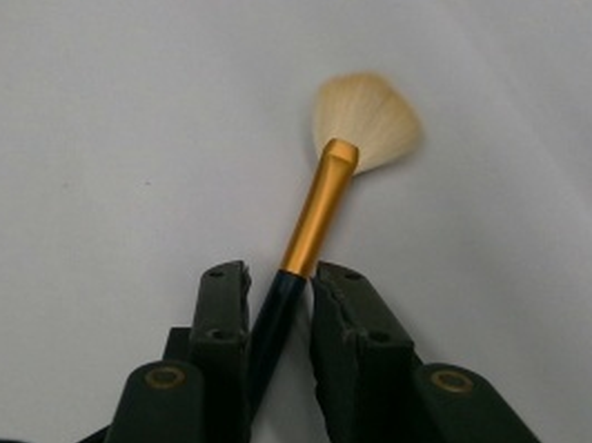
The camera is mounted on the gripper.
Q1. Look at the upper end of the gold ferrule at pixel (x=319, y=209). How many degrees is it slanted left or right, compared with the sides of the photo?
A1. 21 degrees right

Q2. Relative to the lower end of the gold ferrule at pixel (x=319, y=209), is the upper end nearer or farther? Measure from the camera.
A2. farther

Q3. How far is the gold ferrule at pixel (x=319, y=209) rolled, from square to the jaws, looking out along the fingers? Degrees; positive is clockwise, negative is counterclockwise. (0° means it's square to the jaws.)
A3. 24

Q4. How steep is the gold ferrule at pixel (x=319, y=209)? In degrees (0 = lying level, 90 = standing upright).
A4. 5 degrees

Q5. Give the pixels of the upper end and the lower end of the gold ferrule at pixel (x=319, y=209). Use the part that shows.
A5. (x=346, y=142) and (x=294, y=273)

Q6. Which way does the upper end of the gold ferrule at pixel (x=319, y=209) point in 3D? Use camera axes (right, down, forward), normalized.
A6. [0.35, -0.91, 0.23]

